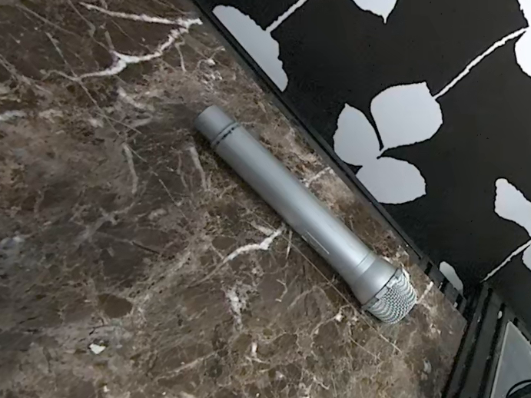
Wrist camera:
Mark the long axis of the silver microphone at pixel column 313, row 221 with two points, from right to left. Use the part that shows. column 407, row 314 and column 202, row 111
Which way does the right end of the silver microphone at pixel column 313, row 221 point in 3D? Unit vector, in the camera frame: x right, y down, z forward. [0.69, 0.71, -0.16]
